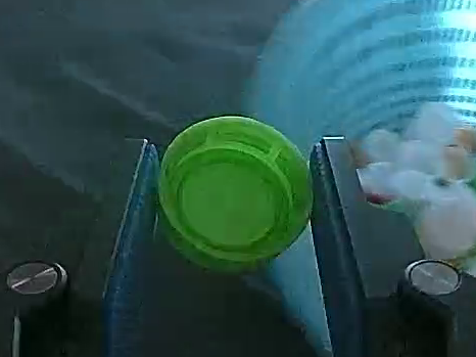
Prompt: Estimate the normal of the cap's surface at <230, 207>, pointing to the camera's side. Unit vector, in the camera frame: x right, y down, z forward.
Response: (0.07, -0.12, -0.99)

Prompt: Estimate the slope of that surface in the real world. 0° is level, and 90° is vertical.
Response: 30 degrees

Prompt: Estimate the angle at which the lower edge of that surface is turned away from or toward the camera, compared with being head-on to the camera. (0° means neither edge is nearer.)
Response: toward the camera by 5 degrees

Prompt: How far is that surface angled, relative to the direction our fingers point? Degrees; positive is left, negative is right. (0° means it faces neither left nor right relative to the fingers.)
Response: -3

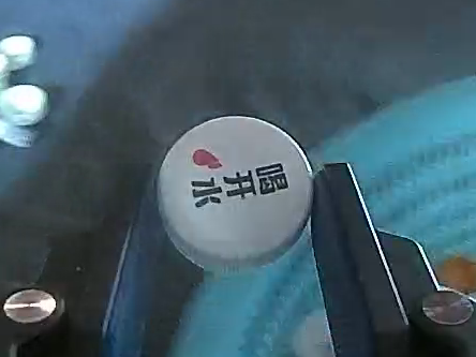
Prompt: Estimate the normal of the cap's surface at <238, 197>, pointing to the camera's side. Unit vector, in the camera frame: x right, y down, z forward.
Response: (0.02, -0.50, -0.86)

